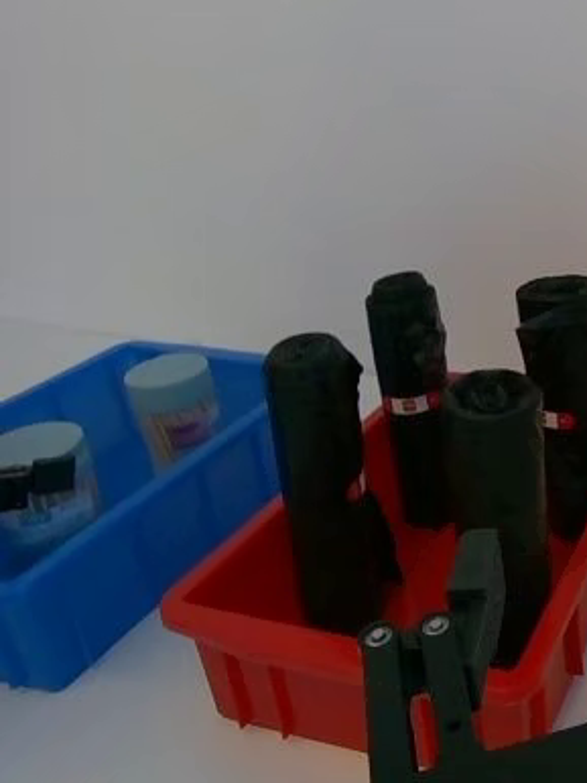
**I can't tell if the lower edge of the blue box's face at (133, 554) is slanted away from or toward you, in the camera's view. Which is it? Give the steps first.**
Normal (right, down, forward): (0.81, 0.19, -0.56)
Result: away from me

